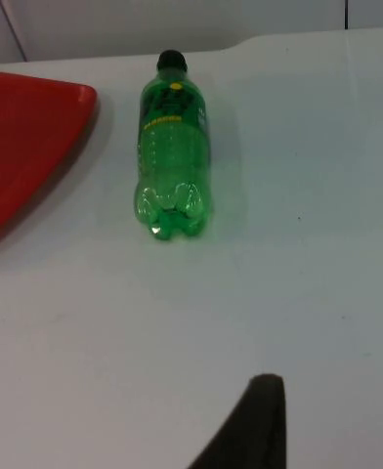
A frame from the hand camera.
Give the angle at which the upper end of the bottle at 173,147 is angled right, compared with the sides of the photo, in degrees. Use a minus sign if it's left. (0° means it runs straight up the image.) 2
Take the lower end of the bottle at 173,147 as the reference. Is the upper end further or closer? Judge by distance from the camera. Further
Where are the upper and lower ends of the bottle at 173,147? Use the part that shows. 175,50 and 170,239
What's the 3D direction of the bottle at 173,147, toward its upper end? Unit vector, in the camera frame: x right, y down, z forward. [0.01, -0.82, 0.58]
